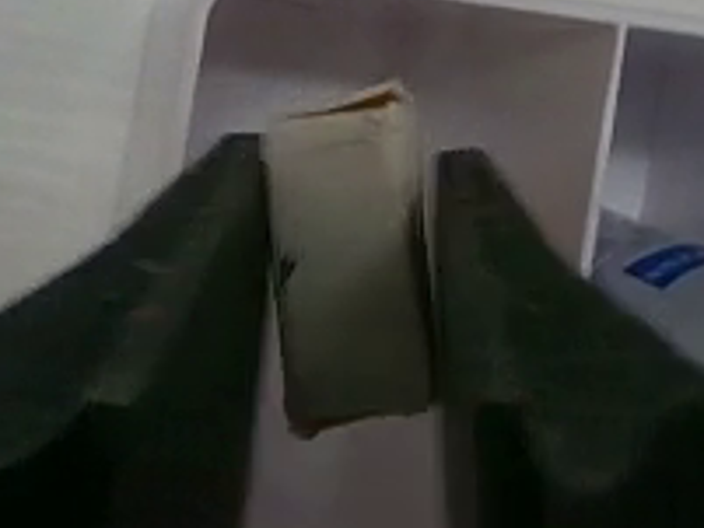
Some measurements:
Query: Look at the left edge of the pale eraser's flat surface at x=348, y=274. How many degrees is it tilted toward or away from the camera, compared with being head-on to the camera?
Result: 2° toward the camera
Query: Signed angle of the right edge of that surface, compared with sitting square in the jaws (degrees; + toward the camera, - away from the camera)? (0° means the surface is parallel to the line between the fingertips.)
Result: -4
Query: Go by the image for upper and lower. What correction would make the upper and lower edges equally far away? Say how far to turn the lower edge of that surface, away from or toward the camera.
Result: turn it 4° toward the camera
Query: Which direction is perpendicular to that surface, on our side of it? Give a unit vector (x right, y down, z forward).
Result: (0.03, 0.06, -1.00)
